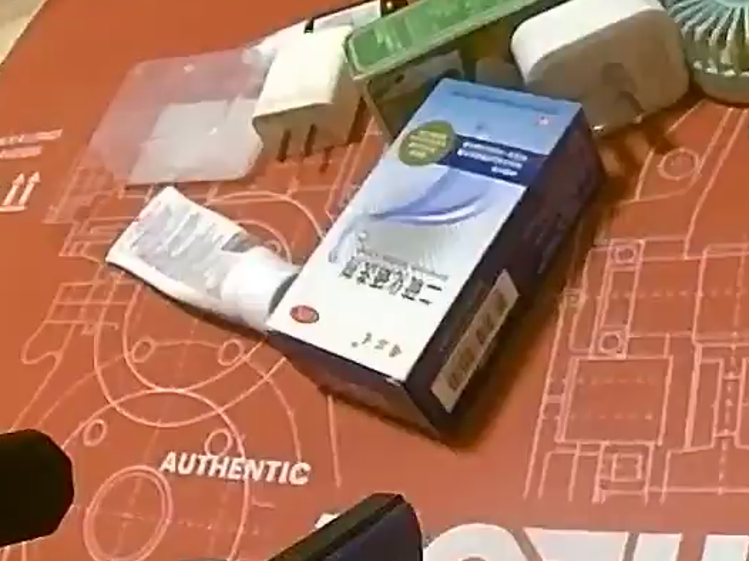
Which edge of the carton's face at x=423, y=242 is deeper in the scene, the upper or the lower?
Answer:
upper
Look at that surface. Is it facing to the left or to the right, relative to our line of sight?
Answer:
left
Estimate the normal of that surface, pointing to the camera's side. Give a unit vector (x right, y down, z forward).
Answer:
[-0.41, -0.58, -0.71]
